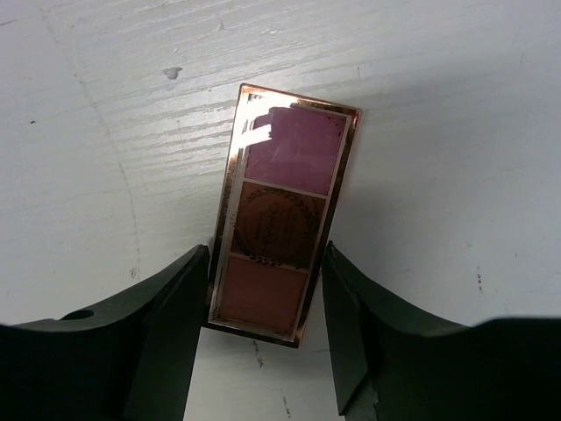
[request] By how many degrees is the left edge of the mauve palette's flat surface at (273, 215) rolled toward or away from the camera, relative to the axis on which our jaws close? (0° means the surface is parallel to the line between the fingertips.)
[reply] Away from the camera by 3 degrees
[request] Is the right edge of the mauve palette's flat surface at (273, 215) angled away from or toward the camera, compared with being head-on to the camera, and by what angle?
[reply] Toward the camera by 5 degrees
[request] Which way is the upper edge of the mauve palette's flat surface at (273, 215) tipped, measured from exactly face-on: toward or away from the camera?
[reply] Toward the camera
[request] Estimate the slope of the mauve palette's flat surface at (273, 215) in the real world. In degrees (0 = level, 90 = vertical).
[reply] 1 degree
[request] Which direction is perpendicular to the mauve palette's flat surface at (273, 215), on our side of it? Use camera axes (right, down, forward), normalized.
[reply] (-0.06, 0.22, -0.97)
